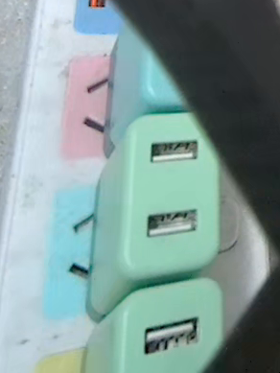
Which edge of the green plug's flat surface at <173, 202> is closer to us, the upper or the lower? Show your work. Normal (right, down, forward): (0.14, -0.30, -0.94)
Result: lower
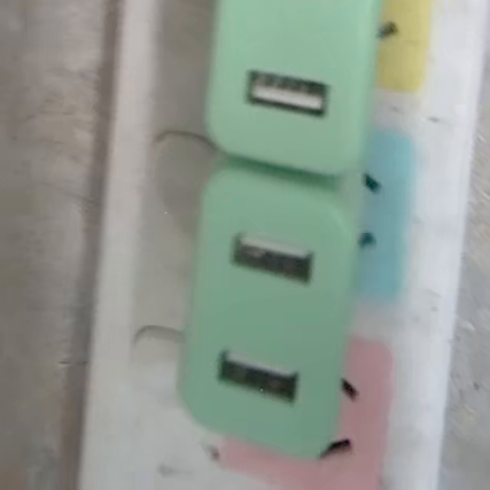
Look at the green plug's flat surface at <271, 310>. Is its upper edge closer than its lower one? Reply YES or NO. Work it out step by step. Normal (right, down, forward): (-0.13, 0.42, -0.90)
Result: YES
